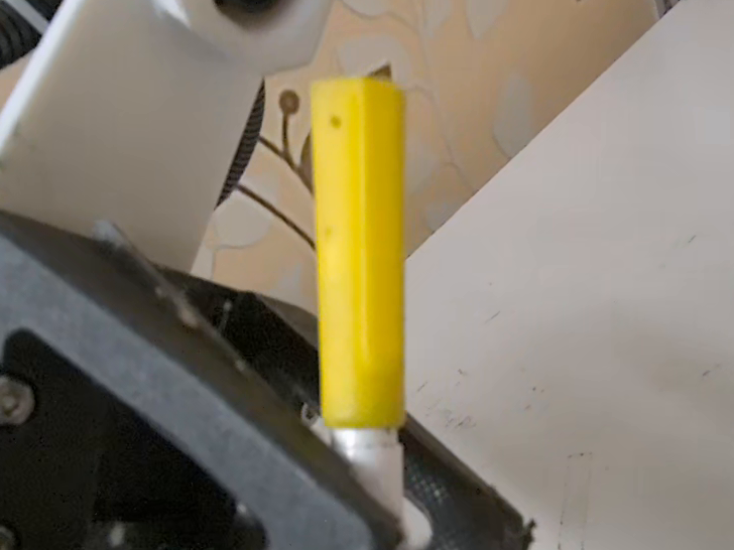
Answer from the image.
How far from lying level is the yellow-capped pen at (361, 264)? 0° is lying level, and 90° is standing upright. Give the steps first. Ends: upper (354, 78); lower (368, 428)
Axis, lower to upper (right, down, forward): (-0.04, -0.99, 0.12)
Up: (-0.52, -0.74, -0.42)
Result: 45°
